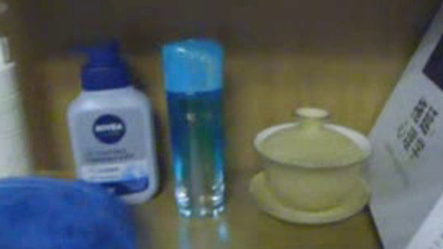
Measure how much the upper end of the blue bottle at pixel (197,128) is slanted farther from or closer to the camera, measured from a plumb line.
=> closer to the camera by 5 degrees
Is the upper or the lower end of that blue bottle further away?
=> the lower end
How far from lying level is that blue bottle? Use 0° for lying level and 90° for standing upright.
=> 85 degrees
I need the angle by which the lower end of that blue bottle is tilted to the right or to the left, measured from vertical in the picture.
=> to the right by 3 degrees
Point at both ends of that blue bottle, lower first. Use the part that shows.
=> (203,217) and (193,39)
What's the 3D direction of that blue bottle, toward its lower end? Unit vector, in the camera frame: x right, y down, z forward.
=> (0.02, 0.90, 0.44)
